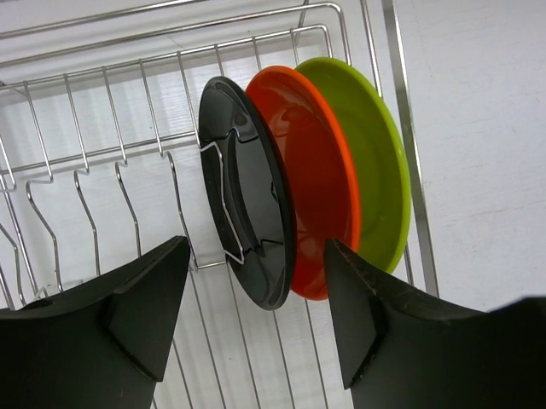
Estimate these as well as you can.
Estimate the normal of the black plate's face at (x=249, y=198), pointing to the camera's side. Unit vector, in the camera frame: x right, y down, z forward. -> x=-0.90, y=0.23, z=-0.38
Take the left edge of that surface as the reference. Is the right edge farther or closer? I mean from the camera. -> Closer
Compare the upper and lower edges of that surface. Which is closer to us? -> The upper edge
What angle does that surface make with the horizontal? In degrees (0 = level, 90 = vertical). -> 71 degrees
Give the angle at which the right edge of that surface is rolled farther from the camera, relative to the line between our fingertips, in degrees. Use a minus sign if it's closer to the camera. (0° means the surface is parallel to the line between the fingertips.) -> -64
